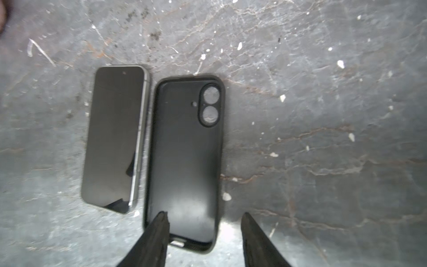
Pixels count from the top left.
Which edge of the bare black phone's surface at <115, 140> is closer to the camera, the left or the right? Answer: The right edge
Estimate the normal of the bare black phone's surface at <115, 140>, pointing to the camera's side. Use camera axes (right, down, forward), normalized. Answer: (-0.17, -0.07, -0.98)
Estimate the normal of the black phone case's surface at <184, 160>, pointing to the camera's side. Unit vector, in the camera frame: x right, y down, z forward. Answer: (-0.18, -0.07, -0.98)
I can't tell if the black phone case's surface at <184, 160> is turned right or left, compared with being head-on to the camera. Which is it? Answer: Left
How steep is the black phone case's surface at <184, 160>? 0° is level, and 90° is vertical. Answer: 0 deg
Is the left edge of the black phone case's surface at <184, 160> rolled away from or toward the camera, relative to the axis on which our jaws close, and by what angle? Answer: Away from the camera by 13 deg
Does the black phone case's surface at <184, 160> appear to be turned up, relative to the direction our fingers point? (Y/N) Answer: Y
